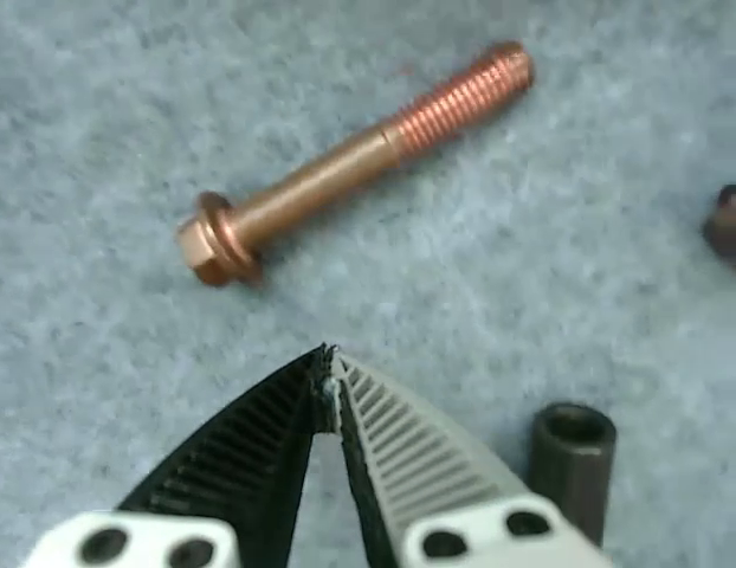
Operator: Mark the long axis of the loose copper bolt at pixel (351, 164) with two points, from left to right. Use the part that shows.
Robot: (185, 262) and (531, 58)
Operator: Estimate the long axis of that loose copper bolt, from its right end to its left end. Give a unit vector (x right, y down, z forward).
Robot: [-0.87, 0.47, 0.15]
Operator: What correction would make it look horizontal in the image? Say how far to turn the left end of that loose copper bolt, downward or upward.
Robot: turn it 31° upward
